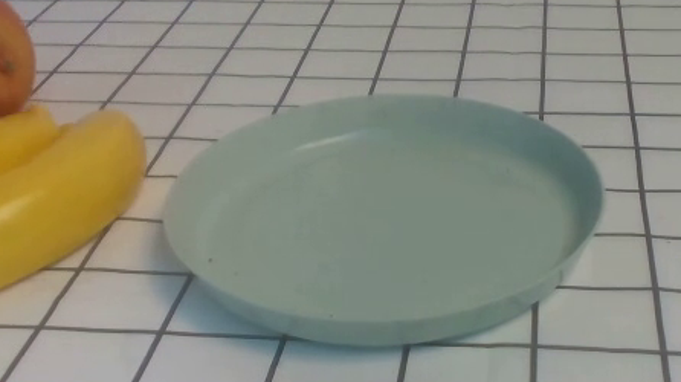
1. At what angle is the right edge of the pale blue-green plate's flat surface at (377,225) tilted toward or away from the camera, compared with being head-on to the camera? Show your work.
Normal (right, down, forward): [-0.09, -0.85, -0.52]
Result: 7° toward.
